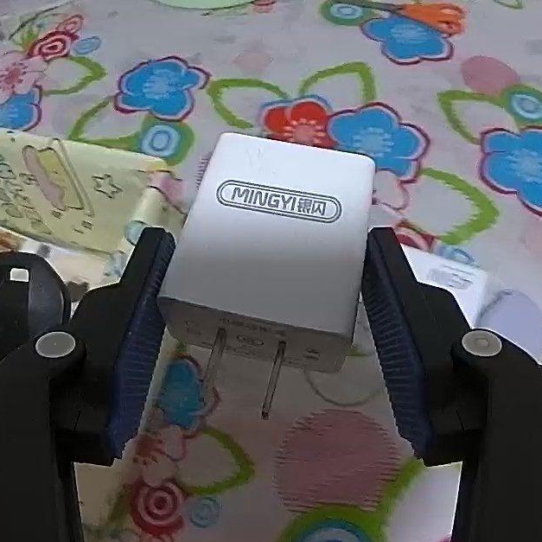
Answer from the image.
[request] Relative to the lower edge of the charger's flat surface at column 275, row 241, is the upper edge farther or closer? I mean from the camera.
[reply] farther
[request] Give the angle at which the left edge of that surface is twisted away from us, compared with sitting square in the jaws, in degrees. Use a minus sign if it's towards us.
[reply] 0
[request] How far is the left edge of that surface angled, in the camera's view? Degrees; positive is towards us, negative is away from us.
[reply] 1
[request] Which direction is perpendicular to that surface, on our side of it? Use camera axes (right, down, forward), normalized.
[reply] x=0.01, y=-0.42, z=-0.91
